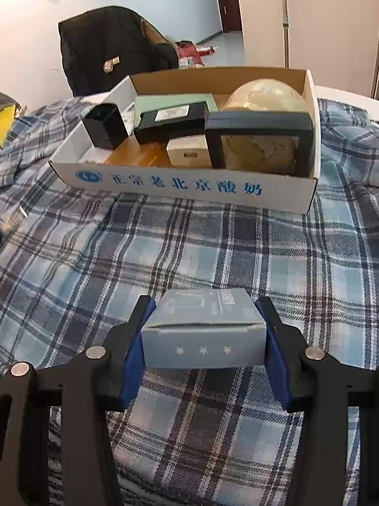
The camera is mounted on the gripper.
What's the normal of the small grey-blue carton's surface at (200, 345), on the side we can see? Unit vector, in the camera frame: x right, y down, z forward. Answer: (-0.08, 0.12, -0.99)
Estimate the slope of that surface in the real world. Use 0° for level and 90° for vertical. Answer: 39 deg
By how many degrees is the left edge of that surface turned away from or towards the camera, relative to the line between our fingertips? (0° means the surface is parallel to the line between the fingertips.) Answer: 2 deg away from the camera
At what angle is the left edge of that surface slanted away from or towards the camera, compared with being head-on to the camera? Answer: 2 deg away from the camera
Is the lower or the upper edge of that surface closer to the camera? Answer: The upper edge
